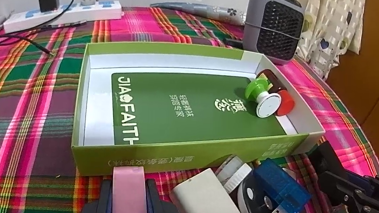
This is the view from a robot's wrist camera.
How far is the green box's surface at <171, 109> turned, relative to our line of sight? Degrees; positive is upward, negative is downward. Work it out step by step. Normal (right, down, forward): x=0.24, y=-0.74, z=-0.63
Result: 48
